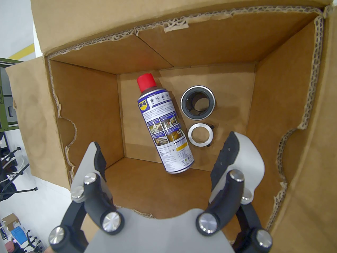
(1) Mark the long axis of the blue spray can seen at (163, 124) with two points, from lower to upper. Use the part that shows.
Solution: (181, 172) and (144, 74)
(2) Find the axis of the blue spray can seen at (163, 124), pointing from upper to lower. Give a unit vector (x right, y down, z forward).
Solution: [0.35, 0.94, 0.06]
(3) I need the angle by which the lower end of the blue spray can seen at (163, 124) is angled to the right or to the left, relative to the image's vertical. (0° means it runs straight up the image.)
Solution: 20 deg right
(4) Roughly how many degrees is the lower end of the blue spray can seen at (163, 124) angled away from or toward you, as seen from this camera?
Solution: 2 deg away
